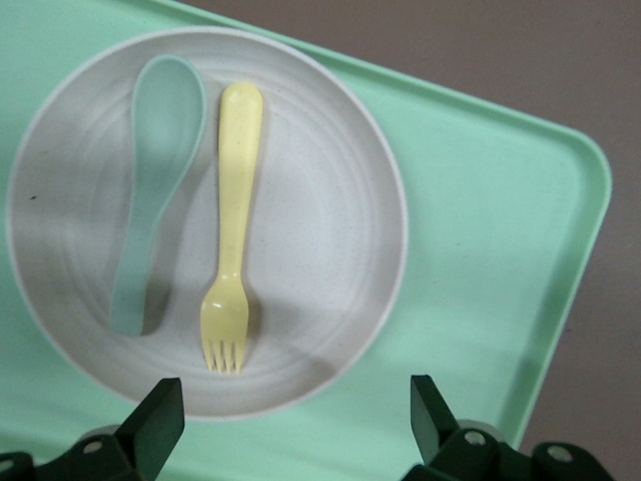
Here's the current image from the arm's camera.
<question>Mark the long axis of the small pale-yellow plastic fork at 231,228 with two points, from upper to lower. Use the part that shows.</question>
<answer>243,82 and 221,372</answer>
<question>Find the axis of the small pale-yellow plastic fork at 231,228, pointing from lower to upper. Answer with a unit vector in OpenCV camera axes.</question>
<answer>[0.11, -0.98, -0.16]</answer>
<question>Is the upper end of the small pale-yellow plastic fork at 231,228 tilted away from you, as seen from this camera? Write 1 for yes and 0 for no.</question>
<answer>0</answer>
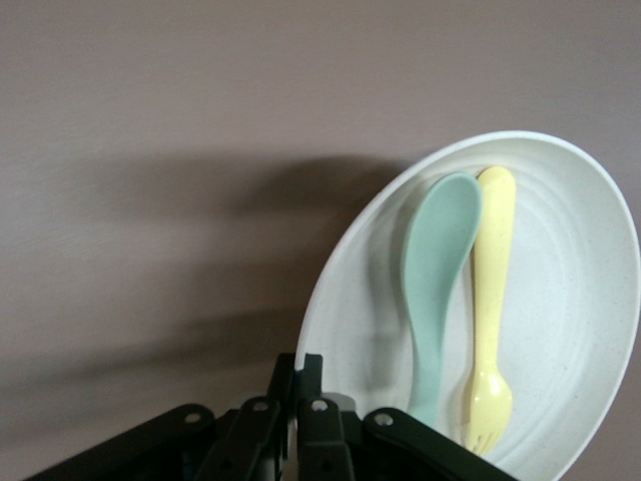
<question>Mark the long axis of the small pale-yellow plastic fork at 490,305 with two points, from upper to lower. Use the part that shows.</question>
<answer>495,166 and 485,456</answer>
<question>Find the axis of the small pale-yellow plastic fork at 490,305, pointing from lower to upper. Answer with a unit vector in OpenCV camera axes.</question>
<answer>[-0.08, -0.97, -0.25]</answer>
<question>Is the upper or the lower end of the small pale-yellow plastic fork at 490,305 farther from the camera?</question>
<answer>The lower end</answer>
